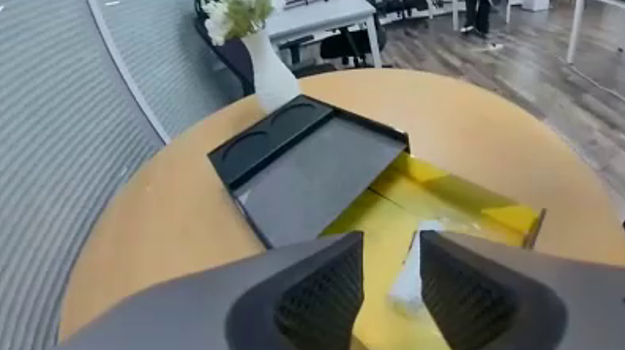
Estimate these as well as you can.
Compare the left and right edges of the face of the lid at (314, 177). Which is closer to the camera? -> Right.
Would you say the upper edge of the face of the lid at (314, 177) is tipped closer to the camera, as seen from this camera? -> No.
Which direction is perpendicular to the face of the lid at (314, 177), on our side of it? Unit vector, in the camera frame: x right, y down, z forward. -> x=-0.34, y=-0.62, z=-0.71
